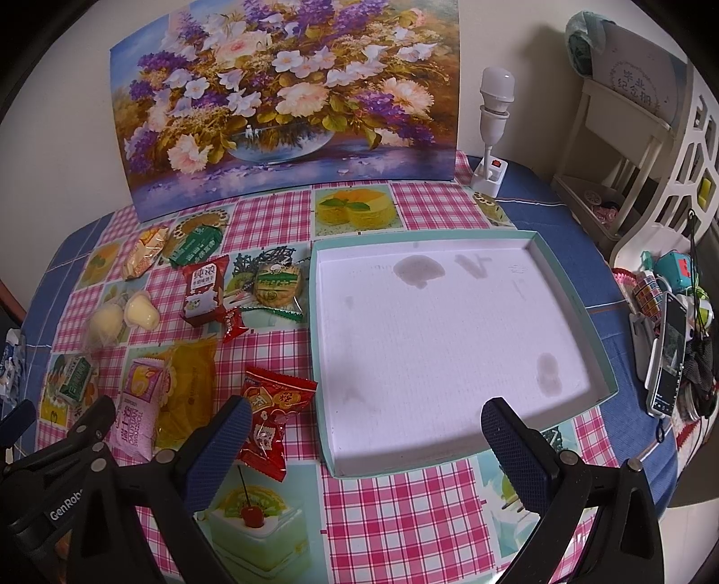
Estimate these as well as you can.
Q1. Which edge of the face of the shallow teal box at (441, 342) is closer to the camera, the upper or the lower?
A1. lower

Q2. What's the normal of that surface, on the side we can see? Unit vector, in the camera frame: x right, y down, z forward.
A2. (-0.02, -0.60, -0.80)

